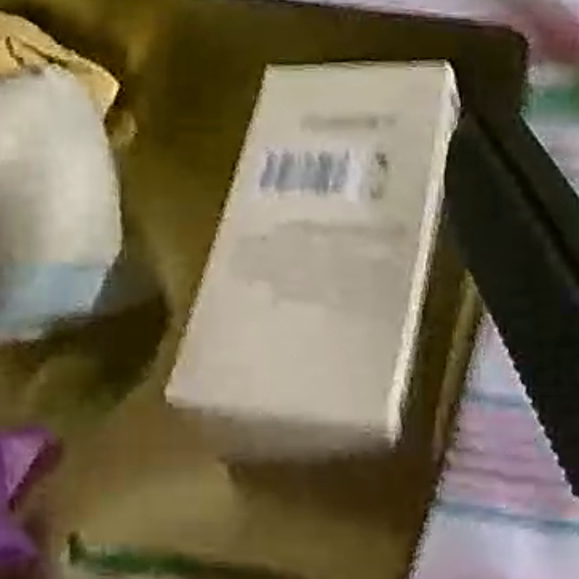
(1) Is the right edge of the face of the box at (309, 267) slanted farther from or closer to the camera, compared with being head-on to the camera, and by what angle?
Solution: 11° closer to the camera
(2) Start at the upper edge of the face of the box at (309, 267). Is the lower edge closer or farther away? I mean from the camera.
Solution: closer
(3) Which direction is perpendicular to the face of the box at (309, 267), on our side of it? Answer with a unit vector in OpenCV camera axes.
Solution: x=-0.18, y=-0.47, z=-0.86
